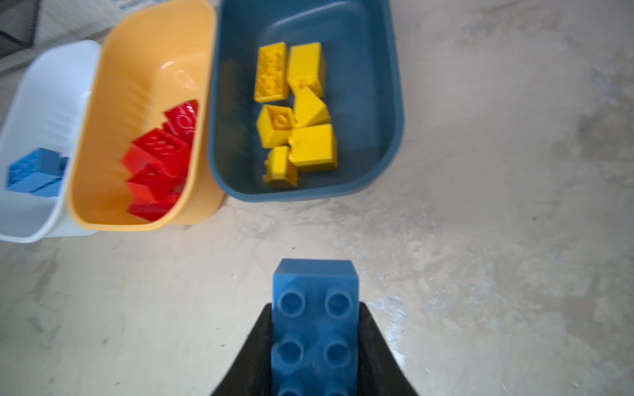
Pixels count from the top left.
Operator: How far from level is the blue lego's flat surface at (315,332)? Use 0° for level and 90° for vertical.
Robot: 18°.
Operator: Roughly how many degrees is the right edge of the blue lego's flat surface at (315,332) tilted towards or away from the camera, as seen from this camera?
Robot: 1° away.
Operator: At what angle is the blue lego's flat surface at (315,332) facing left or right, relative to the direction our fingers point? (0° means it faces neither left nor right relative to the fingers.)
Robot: 0°.
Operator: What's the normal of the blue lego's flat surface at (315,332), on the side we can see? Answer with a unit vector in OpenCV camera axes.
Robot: (0.02, -0.05, -1.00)
